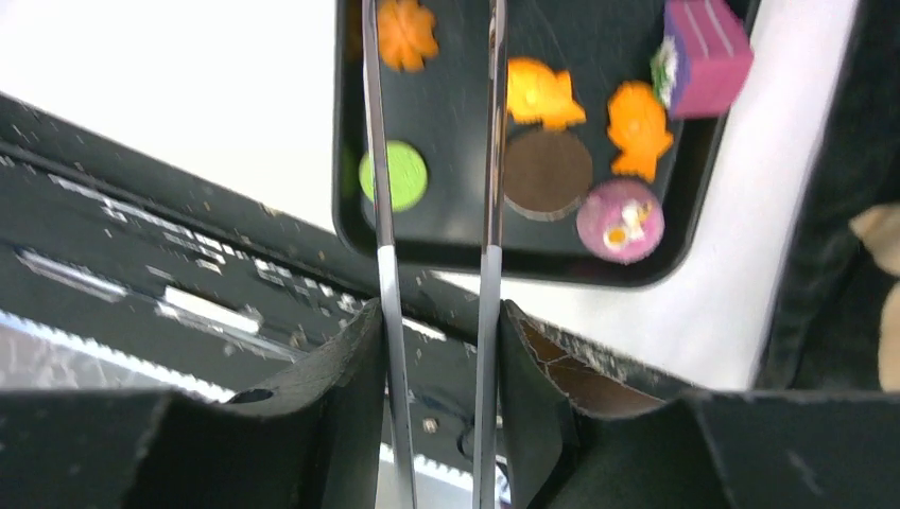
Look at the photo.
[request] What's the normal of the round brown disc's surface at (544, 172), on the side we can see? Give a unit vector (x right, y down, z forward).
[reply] [-0.11, -0.19, -0.98]
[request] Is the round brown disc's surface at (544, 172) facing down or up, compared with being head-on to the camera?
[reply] up
